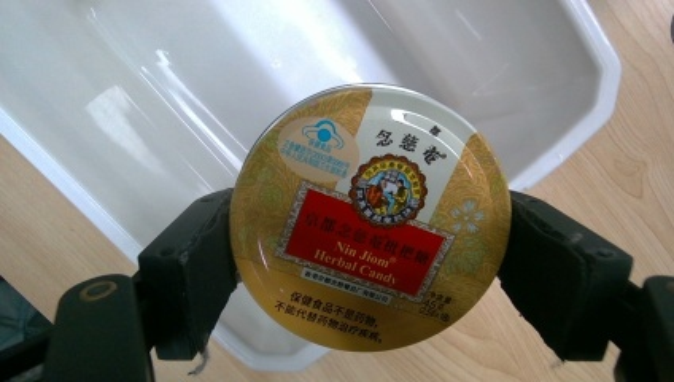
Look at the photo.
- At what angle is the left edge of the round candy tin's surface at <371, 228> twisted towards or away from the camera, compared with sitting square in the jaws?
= 2 deg towards
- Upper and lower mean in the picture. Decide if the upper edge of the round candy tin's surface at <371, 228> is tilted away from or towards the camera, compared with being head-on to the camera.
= Towards
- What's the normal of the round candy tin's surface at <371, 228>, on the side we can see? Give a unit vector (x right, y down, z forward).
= [0.03, 0.26, -0.97]
